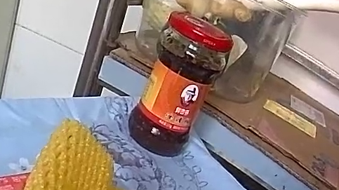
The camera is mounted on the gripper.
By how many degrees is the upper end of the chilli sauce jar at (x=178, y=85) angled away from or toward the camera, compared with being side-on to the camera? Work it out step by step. Ends: upper (x=204, y=20); lower (x=149, y=150)
Axis, lower to upper (right, down, forward): x=0.39, y=-0.86, z=-0.34
Result: 19° toward
